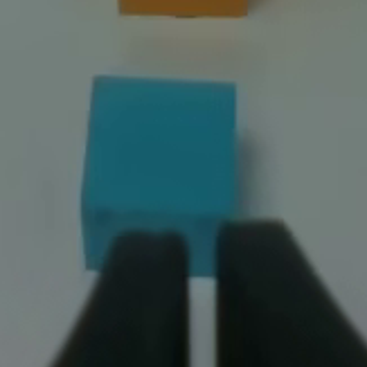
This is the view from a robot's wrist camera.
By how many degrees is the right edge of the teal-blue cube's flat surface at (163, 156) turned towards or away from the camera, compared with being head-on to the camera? 2 degrees away
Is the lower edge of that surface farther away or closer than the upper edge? closer
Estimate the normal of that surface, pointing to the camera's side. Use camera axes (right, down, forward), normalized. (0.04, -0.45, -0.89)
